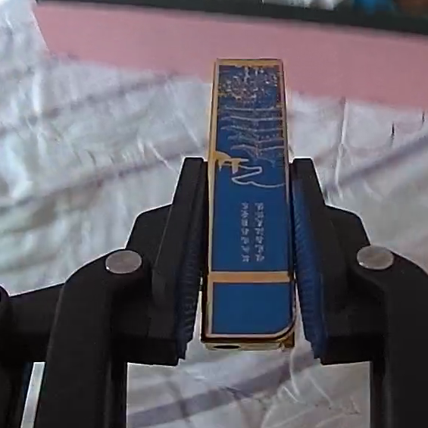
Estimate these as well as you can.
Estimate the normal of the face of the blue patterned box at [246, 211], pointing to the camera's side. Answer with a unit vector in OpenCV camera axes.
[-0.07, -0.50, -0.86]
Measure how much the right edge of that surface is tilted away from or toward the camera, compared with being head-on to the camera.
Toward by 1°.
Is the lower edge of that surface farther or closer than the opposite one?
Closer.
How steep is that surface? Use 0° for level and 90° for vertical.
7°.
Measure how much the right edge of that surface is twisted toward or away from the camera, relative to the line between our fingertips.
Toward by 2°.
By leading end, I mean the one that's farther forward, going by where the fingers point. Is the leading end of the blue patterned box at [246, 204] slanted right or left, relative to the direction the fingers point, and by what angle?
Right by 2°.
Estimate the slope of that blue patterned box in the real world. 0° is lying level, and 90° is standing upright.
6°.
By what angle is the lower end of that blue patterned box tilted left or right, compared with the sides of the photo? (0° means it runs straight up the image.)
Left by 2°.
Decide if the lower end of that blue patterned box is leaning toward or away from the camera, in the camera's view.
Toward.
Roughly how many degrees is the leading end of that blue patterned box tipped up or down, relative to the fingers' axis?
Up by 27°.
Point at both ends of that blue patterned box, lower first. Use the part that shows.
[240, 348] and [251, 59]
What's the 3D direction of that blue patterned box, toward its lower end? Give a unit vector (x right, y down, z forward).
[-0.07, 0.87, -0.48]
